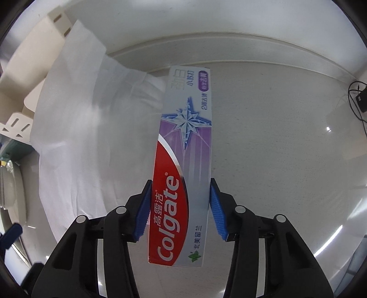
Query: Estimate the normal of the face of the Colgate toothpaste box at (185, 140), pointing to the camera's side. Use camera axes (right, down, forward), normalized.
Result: [0.02, -0.28, -0.96]
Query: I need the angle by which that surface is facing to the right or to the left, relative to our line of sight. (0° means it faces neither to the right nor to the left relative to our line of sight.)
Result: To the right by 2 degrees
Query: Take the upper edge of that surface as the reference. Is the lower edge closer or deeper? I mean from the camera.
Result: Closer
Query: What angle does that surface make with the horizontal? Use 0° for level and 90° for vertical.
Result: 6 degrees
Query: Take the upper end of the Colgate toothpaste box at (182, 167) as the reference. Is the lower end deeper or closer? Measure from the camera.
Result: Closer
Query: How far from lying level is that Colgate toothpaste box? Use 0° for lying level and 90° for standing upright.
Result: 6 degrees
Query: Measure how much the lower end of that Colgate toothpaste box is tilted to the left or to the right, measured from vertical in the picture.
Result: To the left by 4 degrees
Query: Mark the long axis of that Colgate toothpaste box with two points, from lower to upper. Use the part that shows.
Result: (175, 266) and (189, 66)
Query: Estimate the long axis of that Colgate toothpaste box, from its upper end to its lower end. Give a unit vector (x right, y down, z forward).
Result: [-0.06, 0.95, -0.30]
